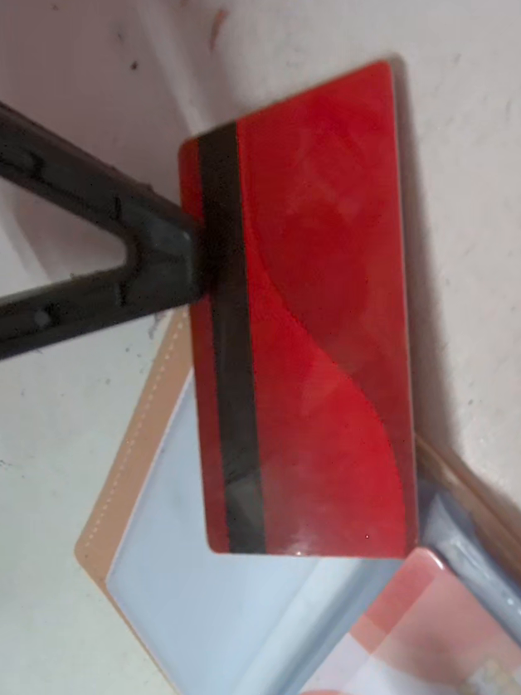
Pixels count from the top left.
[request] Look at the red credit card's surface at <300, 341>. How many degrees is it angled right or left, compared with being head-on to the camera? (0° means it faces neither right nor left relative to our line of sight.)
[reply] 39 deg left
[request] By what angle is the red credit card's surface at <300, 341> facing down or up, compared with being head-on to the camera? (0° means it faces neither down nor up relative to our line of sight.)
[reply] 6 deg up
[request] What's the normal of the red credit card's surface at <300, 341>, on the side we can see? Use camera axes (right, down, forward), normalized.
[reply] x=-0.68, y=-0.06, z=-0.73
